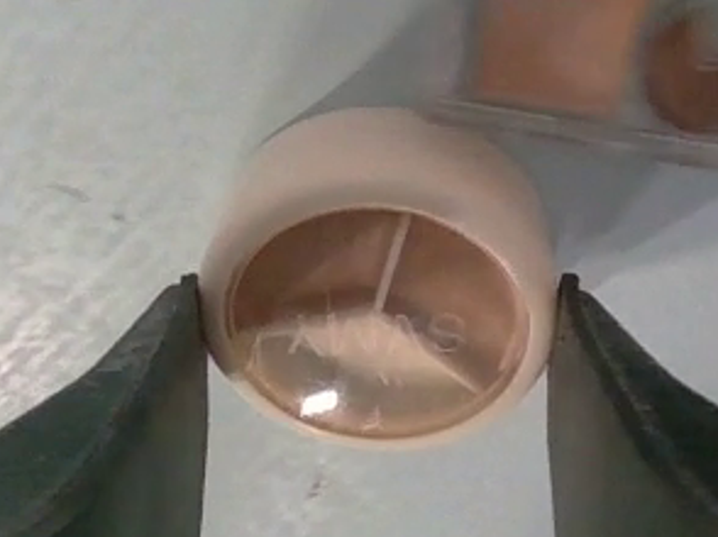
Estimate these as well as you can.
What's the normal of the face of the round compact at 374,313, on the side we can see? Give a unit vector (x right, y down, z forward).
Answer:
[-0.06, 0.41, -0.91]
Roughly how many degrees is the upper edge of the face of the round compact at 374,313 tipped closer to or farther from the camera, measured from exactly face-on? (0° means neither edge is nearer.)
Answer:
27 degrees closer.
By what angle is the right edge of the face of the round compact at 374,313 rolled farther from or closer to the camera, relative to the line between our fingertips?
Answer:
2 degrees closer.
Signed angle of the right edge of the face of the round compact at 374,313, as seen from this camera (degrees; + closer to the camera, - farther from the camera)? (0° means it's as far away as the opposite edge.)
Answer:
3
